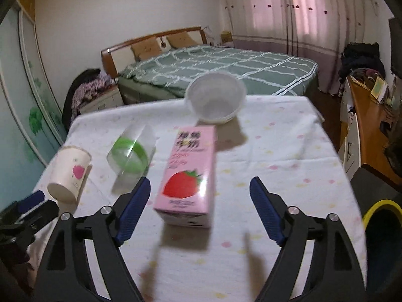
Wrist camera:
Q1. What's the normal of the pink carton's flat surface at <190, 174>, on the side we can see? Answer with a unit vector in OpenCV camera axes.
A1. x=-0.11, y=-0.71, z=-0.69

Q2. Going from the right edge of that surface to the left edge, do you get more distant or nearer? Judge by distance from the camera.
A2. More distant

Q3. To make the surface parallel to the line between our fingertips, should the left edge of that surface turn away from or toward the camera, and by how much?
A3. Turn it toward the camera by 7°

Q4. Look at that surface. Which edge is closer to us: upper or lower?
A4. Lower

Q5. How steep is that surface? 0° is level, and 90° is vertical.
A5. 2°

